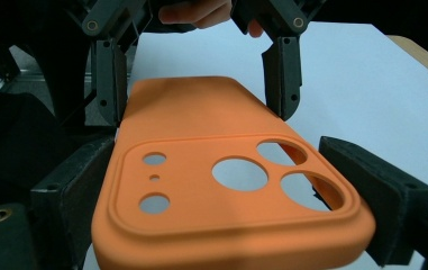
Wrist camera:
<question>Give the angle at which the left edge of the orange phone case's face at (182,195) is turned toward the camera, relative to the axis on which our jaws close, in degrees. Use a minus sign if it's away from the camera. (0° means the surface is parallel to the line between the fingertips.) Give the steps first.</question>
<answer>Normal (right, down, forward): (0.06, -0.85, -0.52)
Line between the fingertips: (1.00, 0.01, 0.08)
Result: 1</answer>
